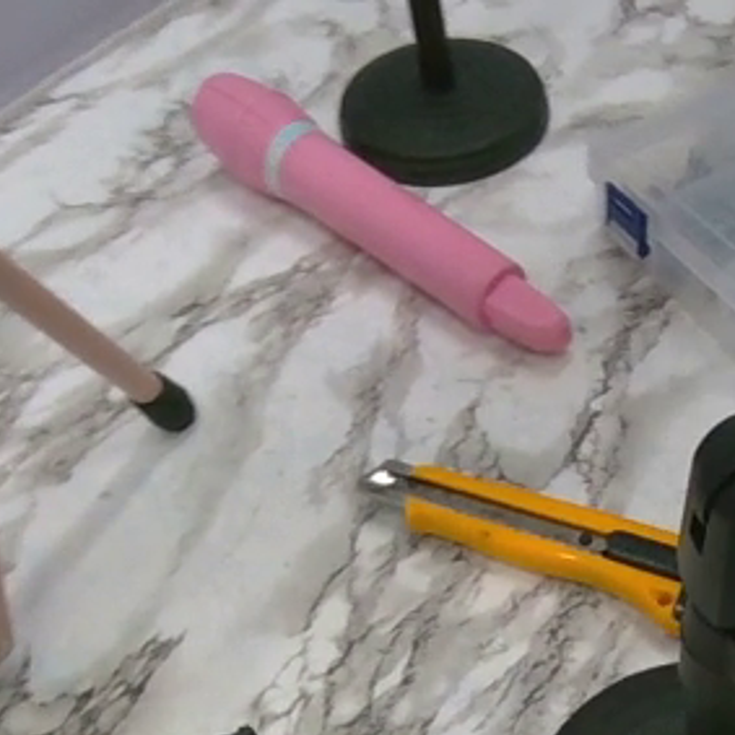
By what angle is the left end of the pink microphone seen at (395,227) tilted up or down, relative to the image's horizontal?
34 degrees up
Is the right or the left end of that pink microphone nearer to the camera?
The right end
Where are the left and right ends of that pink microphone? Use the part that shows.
(197,94) and (568,344)
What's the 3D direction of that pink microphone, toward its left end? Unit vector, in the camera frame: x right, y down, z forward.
(-0.65, -0.48, 0.59)
